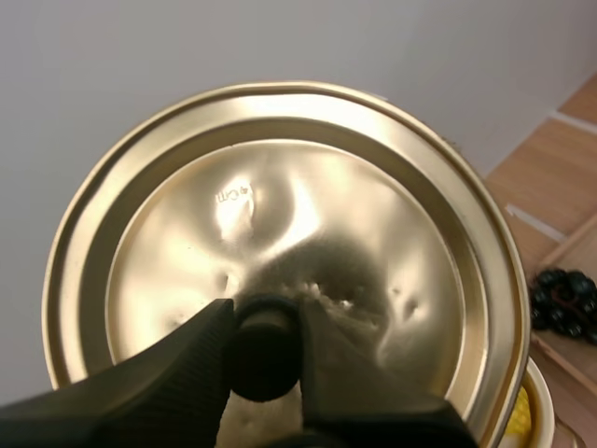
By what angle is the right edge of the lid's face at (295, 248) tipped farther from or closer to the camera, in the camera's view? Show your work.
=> Normal (right, down, forward): x=-0.06, y=-0.05, z=-1.00
Result: Closer to the camera by 4°
